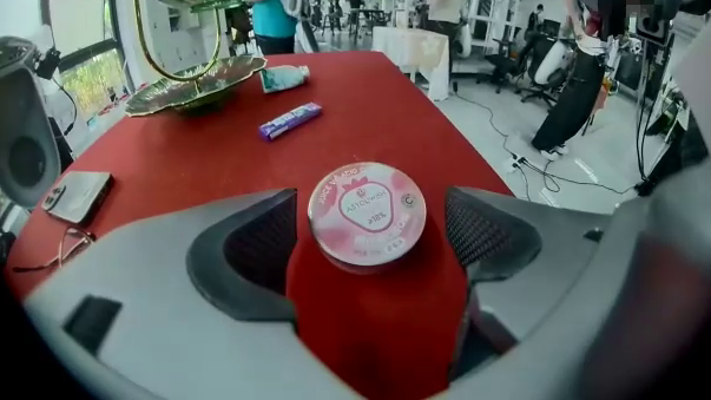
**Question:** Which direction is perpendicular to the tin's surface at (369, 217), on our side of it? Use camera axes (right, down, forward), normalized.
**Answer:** [-0.05, -0.46, -0.89]

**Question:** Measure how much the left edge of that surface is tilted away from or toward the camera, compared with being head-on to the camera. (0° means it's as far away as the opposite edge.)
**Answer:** 0 deg

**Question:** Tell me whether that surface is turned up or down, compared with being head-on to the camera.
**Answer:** Up

